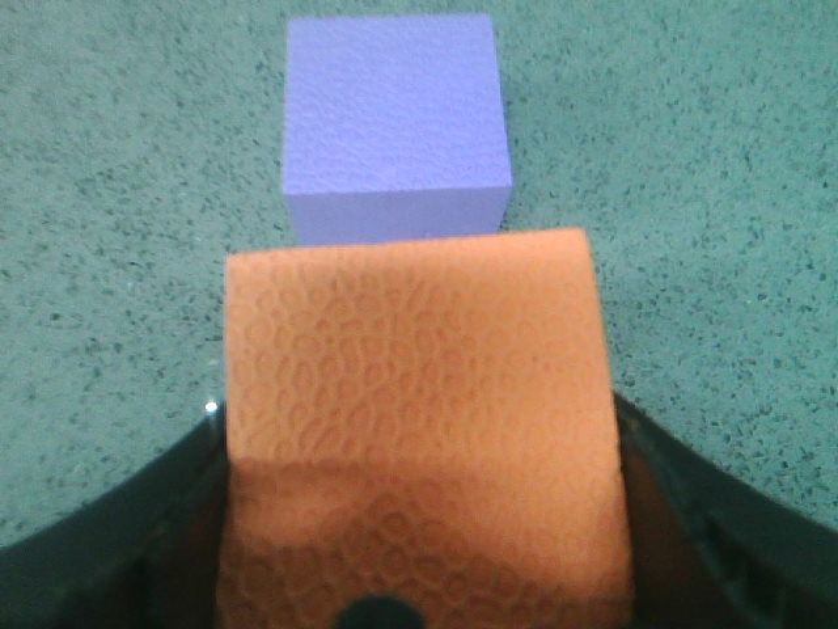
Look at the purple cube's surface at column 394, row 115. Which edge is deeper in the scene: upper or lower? Upper.
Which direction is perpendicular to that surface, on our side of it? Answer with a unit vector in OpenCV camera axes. [0.02, -0.36, -0.93]
